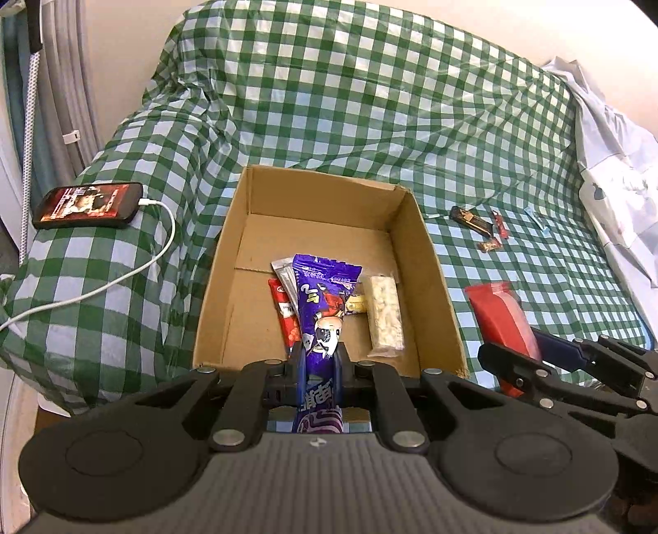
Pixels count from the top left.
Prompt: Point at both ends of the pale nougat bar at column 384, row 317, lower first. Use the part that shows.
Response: column 390, row 363 and column 376, row 271

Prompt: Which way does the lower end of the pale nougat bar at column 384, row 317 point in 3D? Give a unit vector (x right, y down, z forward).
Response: (0.07, 0.84, -0.54)

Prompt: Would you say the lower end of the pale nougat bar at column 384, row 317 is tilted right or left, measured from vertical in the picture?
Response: right

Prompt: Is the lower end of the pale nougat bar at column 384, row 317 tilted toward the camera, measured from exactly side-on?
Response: yes

